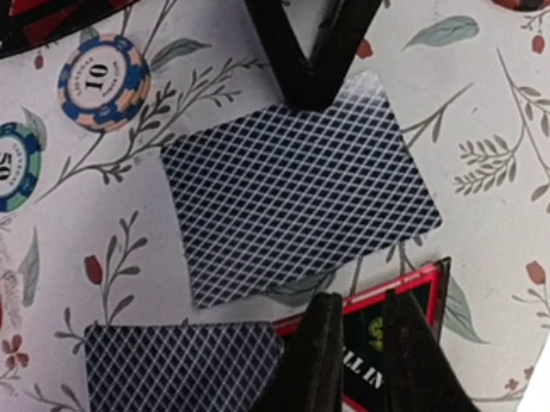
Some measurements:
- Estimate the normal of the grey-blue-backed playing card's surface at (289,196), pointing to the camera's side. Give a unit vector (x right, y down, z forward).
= [-0.21, -0.18, -0.96]
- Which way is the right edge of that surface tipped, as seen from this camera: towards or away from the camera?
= towards
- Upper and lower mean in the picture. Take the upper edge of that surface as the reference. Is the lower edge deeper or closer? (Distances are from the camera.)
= closer
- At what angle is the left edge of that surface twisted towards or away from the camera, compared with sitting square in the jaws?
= 2° away
